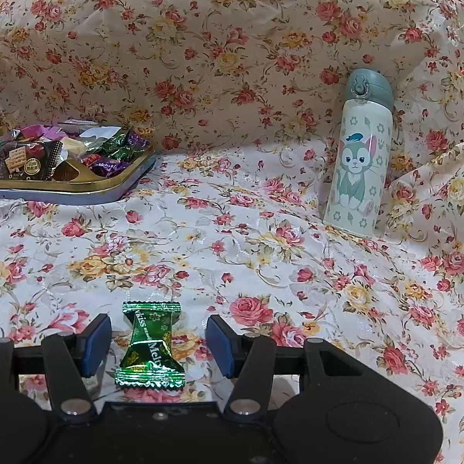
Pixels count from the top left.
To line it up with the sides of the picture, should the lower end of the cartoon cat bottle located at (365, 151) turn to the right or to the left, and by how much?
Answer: turn it 7 degrees to the right
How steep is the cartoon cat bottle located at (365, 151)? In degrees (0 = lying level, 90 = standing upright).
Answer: 70 degrees
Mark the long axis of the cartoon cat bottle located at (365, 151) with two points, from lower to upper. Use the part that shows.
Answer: (349, 233) and (369, 69)
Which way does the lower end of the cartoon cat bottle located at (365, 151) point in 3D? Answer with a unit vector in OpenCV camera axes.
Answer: (-0.19, 0.96, 0.20)
